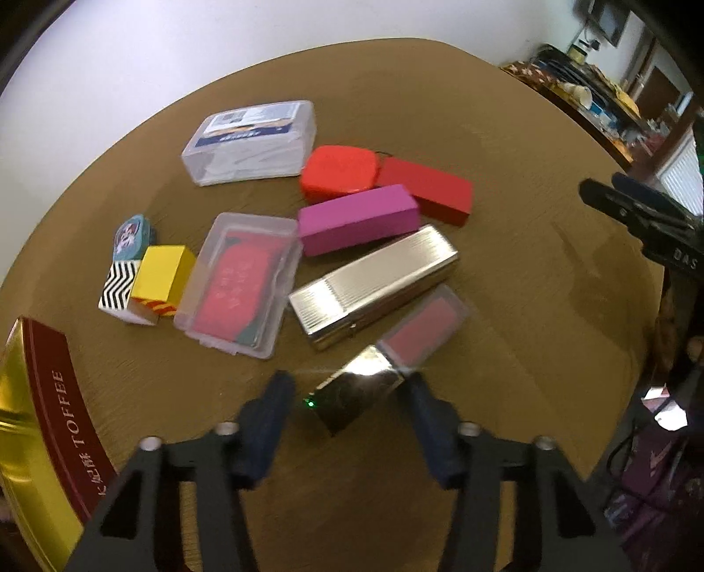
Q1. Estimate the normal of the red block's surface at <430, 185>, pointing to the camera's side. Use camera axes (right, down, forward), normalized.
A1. (0.01, -0.39, -0.92)

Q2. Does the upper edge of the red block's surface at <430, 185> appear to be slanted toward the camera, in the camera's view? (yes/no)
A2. No

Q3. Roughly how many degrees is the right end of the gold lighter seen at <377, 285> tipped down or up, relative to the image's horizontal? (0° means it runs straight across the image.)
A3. Up by 29 degrees

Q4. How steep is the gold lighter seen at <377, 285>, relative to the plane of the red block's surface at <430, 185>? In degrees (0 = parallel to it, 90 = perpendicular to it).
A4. 0 degrees

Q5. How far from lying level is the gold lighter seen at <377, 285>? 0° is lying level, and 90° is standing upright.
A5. 1 degree

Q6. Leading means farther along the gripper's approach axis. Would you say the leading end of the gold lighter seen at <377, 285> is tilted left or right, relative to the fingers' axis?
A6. Right

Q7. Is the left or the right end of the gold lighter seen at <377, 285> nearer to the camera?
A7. The left end

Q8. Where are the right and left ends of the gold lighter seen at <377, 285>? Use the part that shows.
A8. <452, 243> and <301, 327>

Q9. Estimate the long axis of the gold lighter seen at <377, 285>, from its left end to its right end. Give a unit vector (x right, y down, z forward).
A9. (0.86, -0.47, 0.20)

